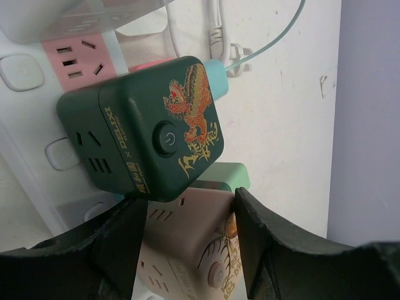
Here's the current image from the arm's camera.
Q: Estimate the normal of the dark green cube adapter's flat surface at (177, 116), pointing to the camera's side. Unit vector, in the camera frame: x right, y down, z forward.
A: [0.75, 0.02, -0.67]
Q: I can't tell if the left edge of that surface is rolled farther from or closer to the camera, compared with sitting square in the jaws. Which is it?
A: Closer to the camera
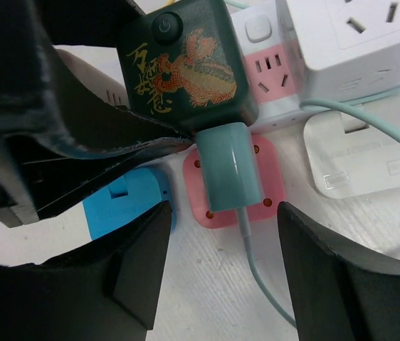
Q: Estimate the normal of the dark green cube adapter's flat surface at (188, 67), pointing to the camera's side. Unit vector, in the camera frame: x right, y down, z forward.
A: [-0.28, -0.02, -0.96]
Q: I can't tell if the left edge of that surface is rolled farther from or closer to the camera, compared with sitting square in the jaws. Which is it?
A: Farther from the camera
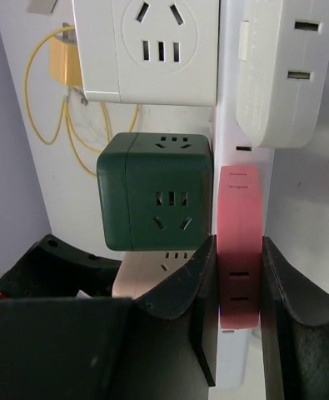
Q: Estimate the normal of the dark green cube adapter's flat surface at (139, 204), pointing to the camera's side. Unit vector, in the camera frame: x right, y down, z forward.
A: [-0.14, 0.38, -0.91]
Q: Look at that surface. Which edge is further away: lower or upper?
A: The lower edge
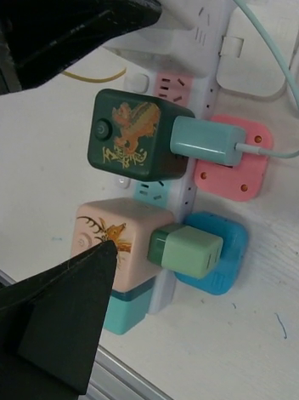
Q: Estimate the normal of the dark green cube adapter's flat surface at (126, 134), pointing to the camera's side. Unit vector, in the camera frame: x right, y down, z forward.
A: [-0.49, 0.07, -0.87]
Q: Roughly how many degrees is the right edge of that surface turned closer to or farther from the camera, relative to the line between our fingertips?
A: Closer to the camera by 19 degrees
